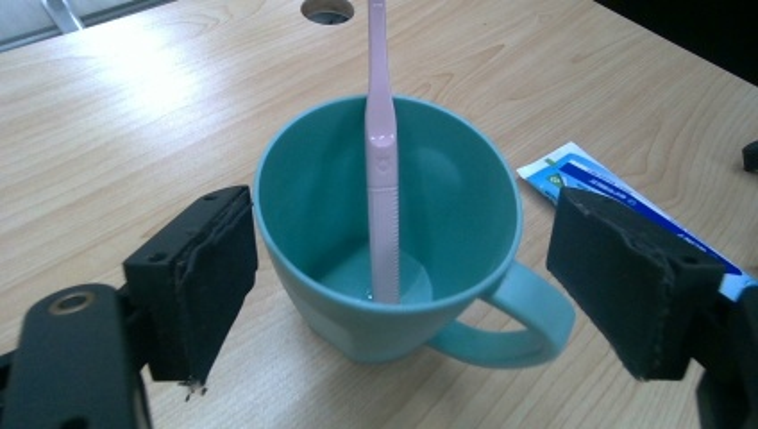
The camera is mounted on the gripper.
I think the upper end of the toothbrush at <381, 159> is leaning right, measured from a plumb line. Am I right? Nope.
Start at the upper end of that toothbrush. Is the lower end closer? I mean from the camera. Nope.
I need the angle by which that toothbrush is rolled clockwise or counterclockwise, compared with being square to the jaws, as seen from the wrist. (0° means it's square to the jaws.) Counterclockwise by 2 degrees.
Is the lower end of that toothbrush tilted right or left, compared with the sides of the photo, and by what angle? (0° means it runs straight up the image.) Right by 2 degrees.
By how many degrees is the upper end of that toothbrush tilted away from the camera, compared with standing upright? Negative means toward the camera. 38
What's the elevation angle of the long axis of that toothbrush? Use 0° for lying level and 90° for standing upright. 51 degrees.
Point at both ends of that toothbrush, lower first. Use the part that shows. <387, 303> and <375, 0>
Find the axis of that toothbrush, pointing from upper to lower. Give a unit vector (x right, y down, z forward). x=0.04, y=0.94, z=0.33
